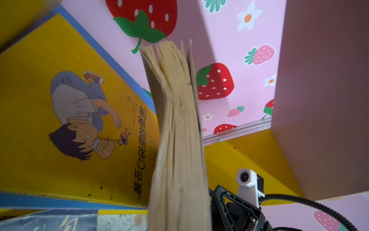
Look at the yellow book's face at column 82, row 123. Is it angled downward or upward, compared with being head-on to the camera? upward
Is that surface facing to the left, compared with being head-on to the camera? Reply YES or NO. NO
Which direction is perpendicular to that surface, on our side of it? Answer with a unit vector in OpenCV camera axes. [0.89, -0.31, -0.34]
